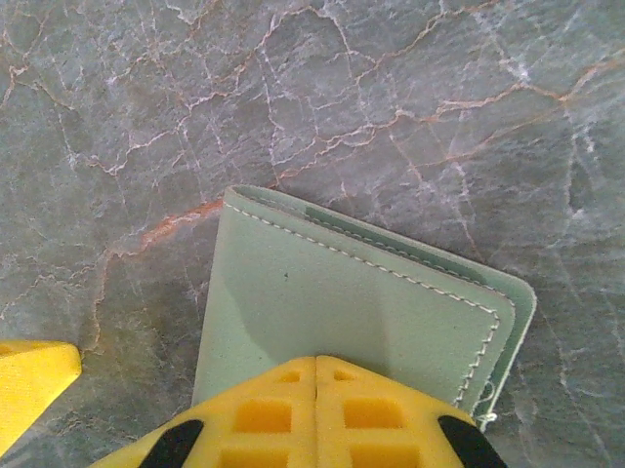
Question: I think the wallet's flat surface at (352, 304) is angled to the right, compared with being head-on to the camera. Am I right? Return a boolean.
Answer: False

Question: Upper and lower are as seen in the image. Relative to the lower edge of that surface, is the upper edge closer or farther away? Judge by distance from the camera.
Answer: Closer.

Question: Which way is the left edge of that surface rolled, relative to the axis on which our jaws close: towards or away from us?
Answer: Away.

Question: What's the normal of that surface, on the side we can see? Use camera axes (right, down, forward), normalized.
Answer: [-0.41, 0.10, -0.91]

